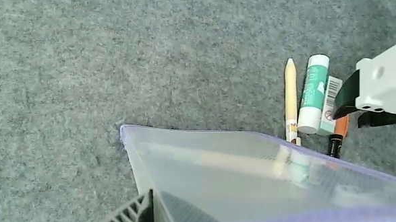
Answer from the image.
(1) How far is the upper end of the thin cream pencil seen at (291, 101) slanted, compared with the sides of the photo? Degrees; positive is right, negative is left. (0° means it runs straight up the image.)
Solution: -2
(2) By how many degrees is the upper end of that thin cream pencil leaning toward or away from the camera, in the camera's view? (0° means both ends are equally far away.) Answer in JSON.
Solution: {"direction": "away", "degrees": 23}
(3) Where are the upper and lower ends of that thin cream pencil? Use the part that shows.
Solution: (289, 58) and (292, 143)
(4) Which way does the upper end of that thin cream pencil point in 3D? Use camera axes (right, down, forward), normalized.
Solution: (0.04, -0.93, 0.36)
